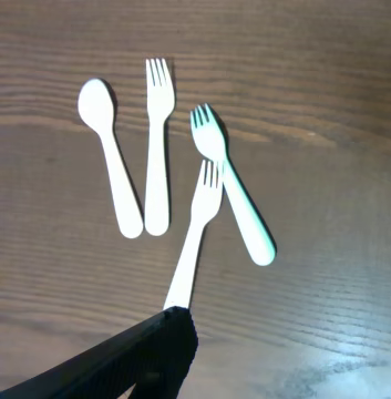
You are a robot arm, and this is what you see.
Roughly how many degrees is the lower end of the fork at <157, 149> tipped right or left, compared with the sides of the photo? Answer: 2 degrees left.
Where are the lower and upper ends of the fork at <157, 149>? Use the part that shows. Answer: <154, 235> and <160, 58>
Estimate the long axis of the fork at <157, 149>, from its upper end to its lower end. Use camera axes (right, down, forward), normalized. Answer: x=-0.02, y=1.00, z=-0.07
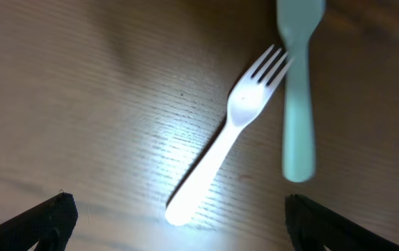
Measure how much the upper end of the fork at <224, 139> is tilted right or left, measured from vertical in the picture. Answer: 31 degrees right.
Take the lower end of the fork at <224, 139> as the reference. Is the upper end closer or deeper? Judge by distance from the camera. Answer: Closer.
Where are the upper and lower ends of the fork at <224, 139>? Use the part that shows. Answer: <279, 48> and <172, 224>
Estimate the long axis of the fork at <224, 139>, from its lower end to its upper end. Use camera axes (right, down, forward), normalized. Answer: x=0.46, y=-0.84, z=-0.30
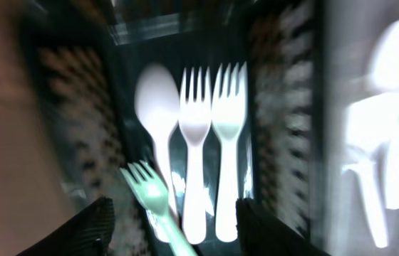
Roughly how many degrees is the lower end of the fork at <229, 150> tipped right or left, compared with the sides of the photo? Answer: 2 degrees left.
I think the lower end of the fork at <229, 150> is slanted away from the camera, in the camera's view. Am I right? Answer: Yes.
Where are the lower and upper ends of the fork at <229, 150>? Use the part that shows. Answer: <225, 242> and <232, 63>
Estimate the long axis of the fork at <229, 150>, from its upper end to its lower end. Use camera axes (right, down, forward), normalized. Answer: x=0.00, y=0.96, z=0.29
